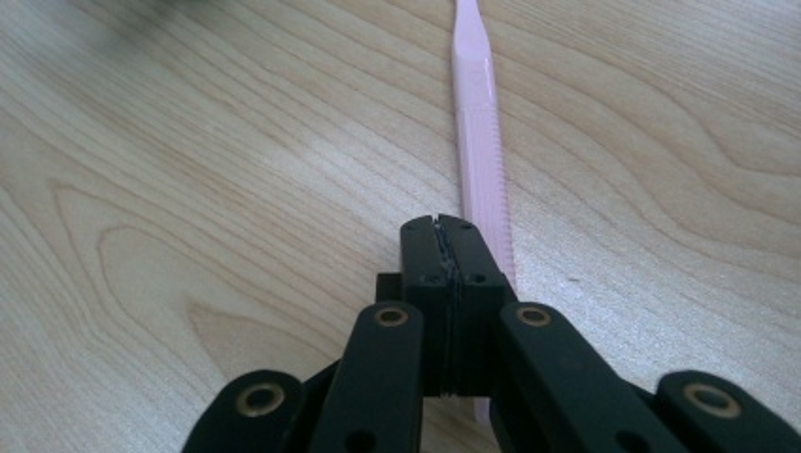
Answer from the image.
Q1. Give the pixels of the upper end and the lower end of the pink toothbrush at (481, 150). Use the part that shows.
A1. (461, 0) and (499, 287)

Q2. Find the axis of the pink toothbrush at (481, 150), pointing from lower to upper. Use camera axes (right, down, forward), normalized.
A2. (-0.06, -0.96, 0.29)

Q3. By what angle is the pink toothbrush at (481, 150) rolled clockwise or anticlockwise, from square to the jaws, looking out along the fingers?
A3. anticlockwise by 5°

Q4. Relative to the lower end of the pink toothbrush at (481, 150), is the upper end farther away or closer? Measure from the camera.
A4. farther away

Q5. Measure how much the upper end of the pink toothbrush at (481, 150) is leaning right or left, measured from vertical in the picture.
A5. left by 8°

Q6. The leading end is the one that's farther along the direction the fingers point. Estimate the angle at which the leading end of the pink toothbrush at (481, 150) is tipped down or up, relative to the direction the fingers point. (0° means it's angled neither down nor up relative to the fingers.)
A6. up by 55°

